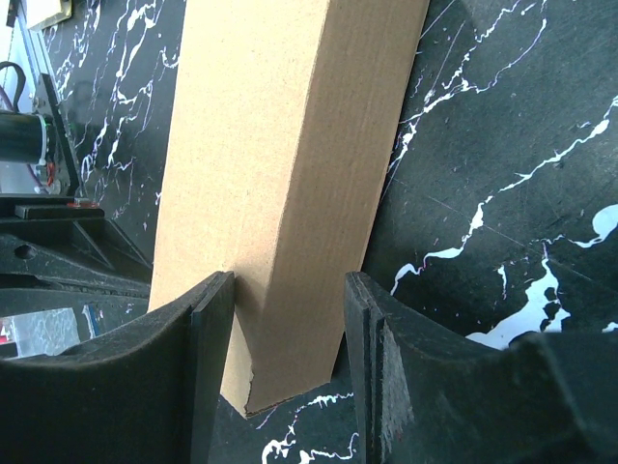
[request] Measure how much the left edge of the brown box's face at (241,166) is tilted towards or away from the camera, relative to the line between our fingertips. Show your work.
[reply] Normal (right, down, forward): x=-0.67, y=0.02, z=-0.74
Line between the fingertips: x=1.00, y=0.00, z=0.03
Result: Away by 44 degrees
